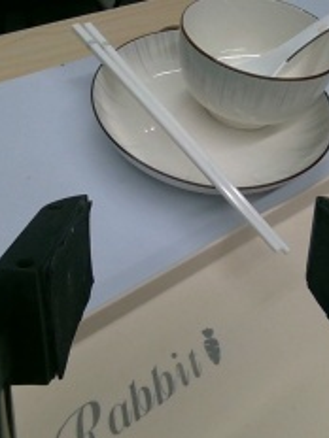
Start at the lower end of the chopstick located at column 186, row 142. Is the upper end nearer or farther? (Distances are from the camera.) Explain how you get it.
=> Ends: upper column 78, row 21; lower column 284, row 253
Axis, lower to upper (right, down, forward): [-0.54, -0.71, 0.44]
Result: Farther.
